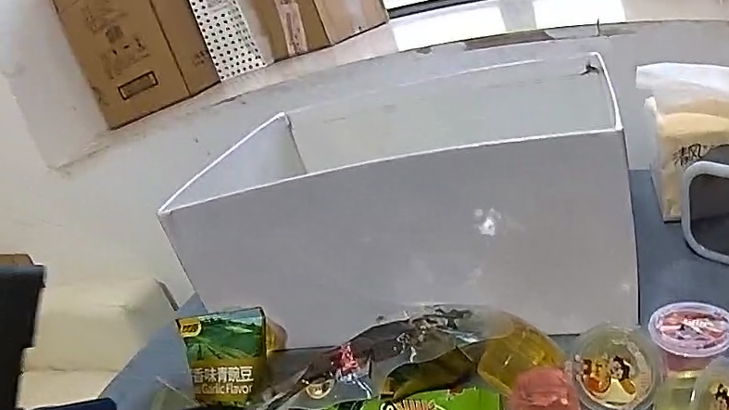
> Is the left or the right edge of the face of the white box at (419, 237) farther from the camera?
left
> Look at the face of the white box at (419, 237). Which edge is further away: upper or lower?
lower
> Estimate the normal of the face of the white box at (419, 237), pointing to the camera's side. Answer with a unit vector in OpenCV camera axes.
x=-0.29, y=0.44, z=-0.85
